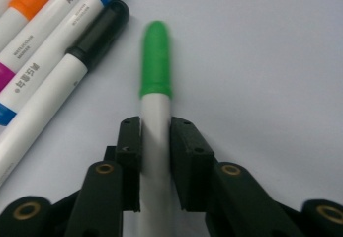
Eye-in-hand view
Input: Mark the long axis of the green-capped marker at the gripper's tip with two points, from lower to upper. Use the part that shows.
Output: (155,97) and (156,21)
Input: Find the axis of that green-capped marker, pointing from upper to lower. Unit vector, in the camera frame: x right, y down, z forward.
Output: (0.01, 0.95, -0.31)
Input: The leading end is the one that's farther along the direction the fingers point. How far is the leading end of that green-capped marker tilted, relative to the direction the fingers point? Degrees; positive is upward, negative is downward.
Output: 54
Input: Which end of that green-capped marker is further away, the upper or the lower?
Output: The upper end
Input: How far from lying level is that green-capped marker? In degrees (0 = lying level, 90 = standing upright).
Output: 0°
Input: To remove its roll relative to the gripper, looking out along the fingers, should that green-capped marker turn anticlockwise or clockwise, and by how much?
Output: Turn it 3° anticlockwise
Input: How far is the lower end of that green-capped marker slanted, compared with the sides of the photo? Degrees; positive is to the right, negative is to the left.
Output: -1
